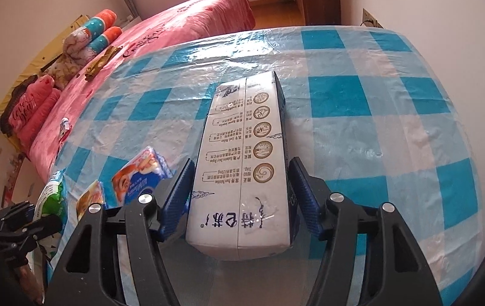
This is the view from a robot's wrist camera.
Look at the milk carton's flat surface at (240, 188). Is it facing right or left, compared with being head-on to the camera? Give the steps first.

Normal (right, down, forward): x=-0.33, y=-0.47, z=-0.82
Result: Left

